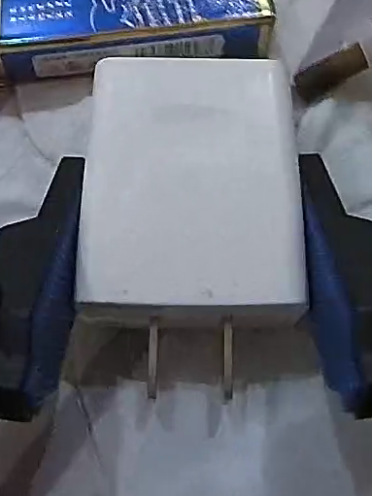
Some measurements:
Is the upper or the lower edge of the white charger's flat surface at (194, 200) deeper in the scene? The upper edge
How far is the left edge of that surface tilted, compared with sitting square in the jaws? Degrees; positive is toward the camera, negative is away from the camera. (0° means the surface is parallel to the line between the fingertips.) -1
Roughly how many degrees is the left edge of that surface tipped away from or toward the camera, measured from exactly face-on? Toward the camera by 1°
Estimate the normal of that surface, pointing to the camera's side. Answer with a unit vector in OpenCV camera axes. [0.00, -0.30, -0.95]
